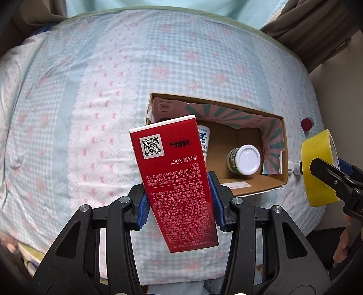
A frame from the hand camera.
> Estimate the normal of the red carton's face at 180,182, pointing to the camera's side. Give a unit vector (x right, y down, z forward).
x=0.00, y=0.11, z=-0.99
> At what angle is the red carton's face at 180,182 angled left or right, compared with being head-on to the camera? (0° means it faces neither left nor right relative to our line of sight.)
0°
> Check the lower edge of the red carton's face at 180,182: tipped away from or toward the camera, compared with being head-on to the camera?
away
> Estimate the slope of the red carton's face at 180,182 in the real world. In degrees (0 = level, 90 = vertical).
16°
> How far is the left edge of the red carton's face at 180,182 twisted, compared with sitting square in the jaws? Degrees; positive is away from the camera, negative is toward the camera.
1
